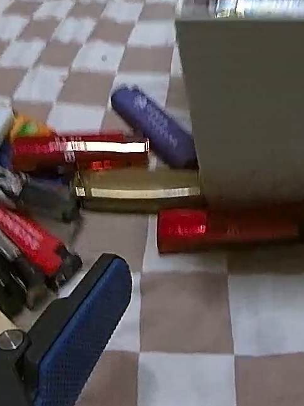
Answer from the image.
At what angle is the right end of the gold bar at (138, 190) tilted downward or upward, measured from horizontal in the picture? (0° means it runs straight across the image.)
0 degrees
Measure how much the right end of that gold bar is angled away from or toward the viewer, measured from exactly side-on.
toward by 9 degrees
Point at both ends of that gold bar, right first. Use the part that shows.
(203, 190) and (74, 190)
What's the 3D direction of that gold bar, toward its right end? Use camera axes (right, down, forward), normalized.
x=0.99, y=-0.02, z=-0.12
